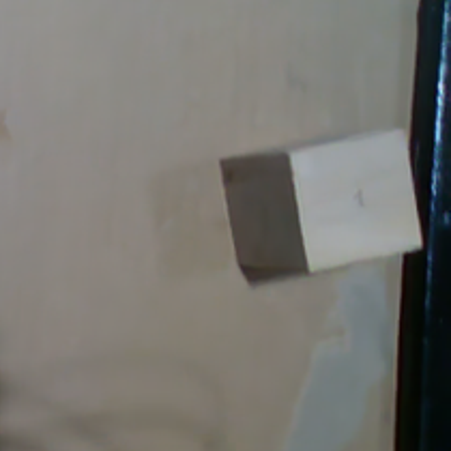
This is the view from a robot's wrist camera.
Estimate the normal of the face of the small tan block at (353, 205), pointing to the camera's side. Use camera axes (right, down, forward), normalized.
x=0.55, y=-0.02, z=-0.83
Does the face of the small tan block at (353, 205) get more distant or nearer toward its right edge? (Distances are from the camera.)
more distant
